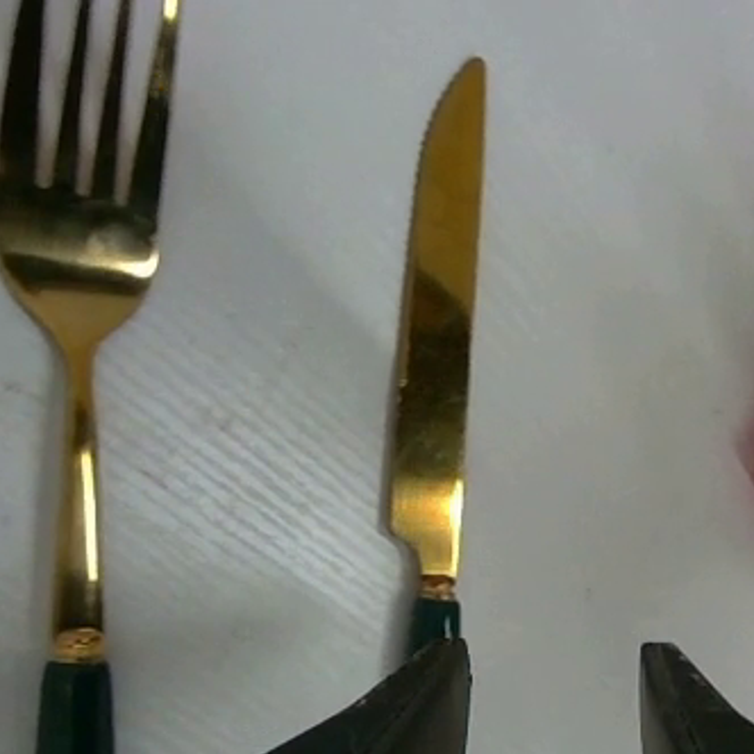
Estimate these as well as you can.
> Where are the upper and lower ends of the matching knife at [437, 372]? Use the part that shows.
[458, 56] and [420, 655]
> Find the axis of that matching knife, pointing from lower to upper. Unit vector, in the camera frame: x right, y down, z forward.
(0.08, -0.98, 0.17)
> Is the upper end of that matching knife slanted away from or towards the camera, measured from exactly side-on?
away
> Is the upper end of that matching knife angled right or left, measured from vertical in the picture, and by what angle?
4 degrees right
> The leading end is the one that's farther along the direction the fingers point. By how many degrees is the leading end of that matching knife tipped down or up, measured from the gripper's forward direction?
40 degrees up
